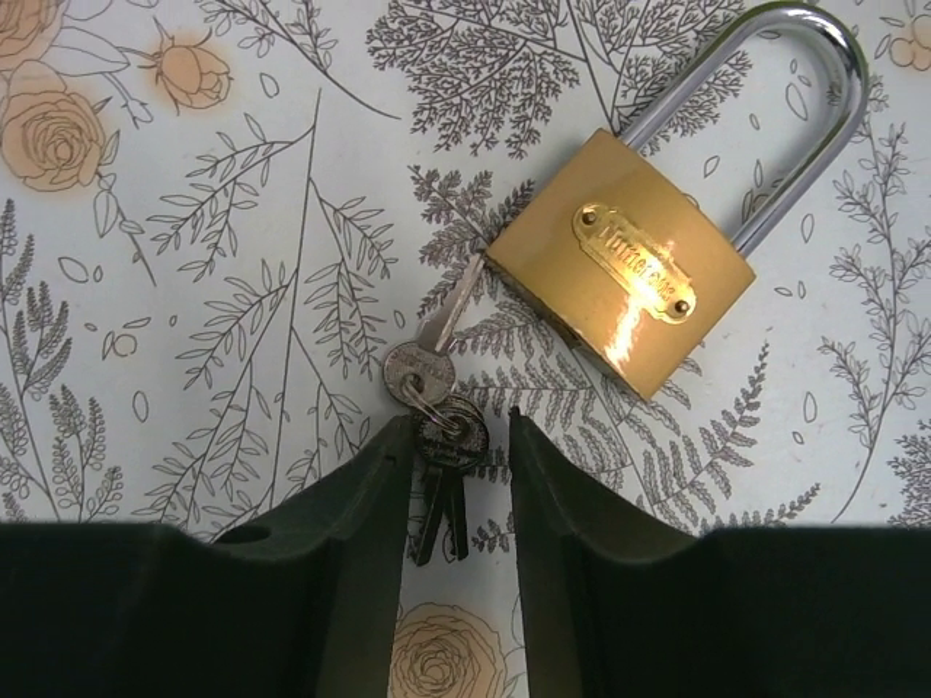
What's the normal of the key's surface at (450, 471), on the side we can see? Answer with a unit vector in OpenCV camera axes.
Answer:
x=0.10, y=0.02, z=-1.00
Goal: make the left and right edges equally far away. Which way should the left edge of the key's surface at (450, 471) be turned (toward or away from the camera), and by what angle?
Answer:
Turn it away from the camera by 4 degrees.
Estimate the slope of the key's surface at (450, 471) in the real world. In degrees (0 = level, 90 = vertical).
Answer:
2 degrees.
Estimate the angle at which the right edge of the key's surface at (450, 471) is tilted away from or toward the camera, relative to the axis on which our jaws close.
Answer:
Away by 6 degrees.
